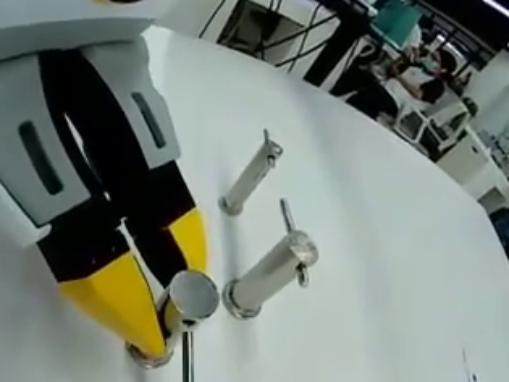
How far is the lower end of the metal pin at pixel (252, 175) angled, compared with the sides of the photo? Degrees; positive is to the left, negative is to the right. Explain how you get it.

Ends: lower (225, 212); upper (279, 139)
Result: 36

